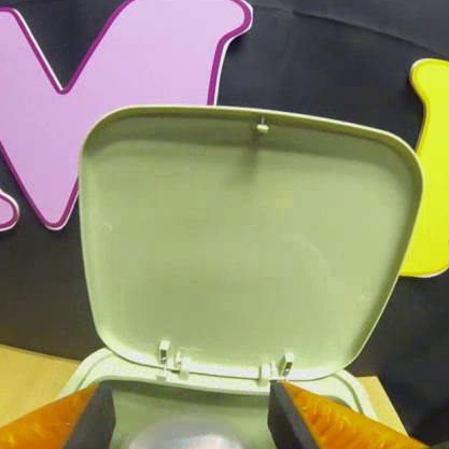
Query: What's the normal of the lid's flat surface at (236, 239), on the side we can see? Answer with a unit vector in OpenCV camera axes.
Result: x=0.00, y=0.33, z=-0.94
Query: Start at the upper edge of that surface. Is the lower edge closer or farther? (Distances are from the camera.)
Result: farther
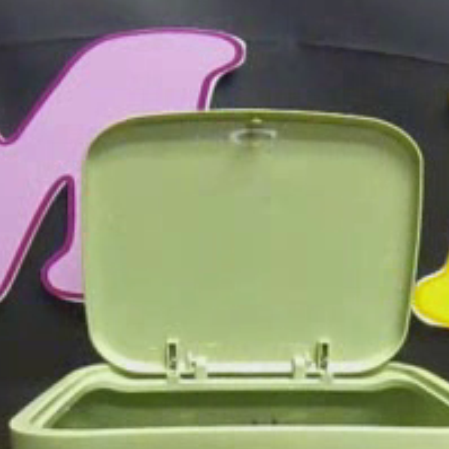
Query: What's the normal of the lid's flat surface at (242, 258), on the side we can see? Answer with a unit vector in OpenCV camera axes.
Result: x=0.05, y=-0.04, z=-1.00
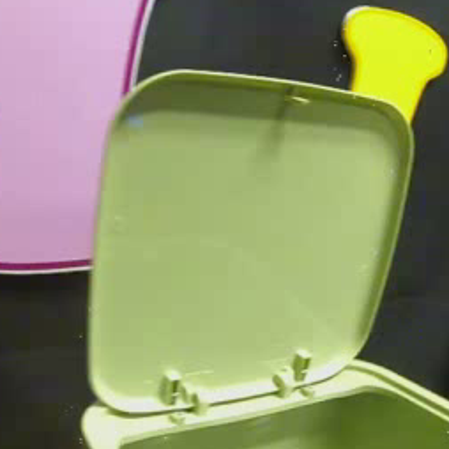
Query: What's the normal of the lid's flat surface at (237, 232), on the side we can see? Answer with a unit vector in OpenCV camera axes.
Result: x=0.52, y=0.23, z=-0.82
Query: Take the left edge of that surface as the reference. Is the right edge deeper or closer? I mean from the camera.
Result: deeper
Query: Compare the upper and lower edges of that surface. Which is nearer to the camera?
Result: upper
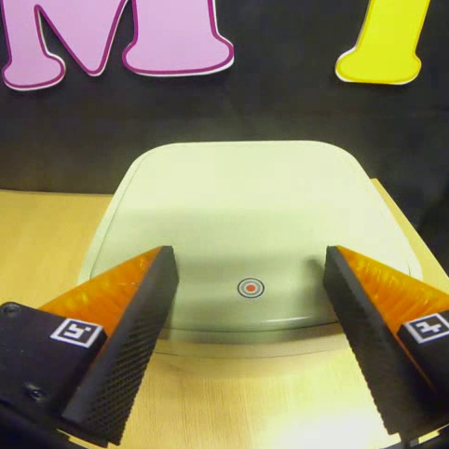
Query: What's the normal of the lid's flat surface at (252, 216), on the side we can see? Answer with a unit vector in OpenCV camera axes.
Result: x=-0.02, y=-0.63, z=-0.77
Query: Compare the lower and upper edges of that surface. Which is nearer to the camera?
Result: lower
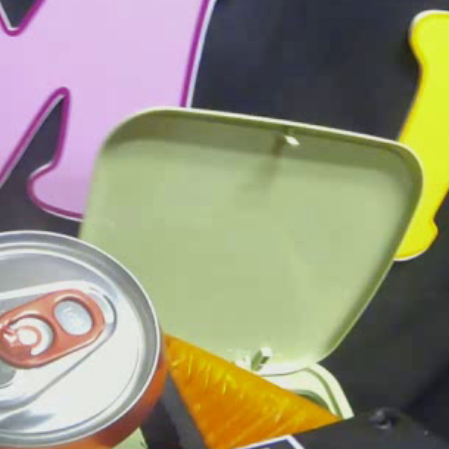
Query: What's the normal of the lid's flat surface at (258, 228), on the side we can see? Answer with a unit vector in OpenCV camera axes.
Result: x=0.18, y=0.46, z=-0.87
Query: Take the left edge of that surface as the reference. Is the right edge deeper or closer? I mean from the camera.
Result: deeper
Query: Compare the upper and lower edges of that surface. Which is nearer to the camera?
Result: upper
